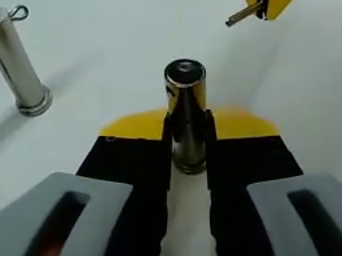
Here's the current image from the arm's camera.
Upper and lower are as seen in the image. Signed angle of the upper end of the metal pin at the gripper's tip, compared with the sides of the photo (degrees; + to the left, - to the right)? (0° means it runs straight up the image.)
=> 2
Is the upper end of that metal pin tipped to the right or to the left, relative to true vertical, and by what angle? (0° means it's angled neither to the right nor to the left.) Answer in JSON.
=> {"direction": "right", "degrees": 2}
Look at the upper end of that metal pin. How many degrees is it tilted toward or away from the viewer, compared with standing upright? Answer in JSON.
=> {"direction": "away", "degrees": 3}
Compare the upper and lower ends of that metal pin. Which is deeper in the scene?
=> lower
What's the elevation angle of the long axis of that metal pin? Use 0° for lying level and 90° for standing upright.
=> 87 degrees
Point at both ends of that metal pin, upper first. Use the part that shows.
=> [186, 59] and [190, 174]
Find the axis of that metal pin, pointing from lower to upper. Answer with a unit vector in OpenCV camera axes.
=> (-0.06, -0.59, -0.81)
